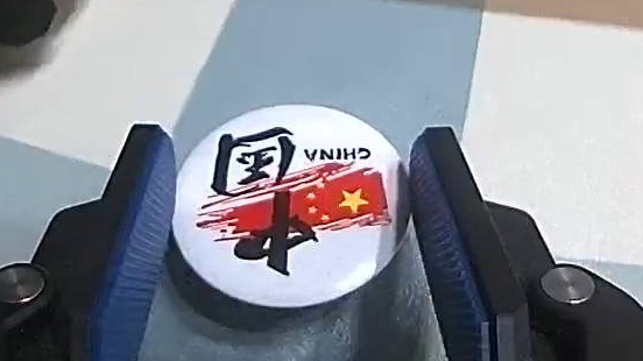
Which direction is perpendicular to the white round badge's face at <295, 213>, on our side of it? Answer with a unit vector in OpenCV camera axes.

[-0.01, -0.50, -0.87]

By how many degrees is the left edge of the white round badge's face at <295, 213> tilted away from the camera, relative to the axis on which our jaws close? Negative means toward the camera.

3

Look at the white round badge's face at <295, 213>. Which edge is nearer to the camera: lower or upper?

The lower edge.

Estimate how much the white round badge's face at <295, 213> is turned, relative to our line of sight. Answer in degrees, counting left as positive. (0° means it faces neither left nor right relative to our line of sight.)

3

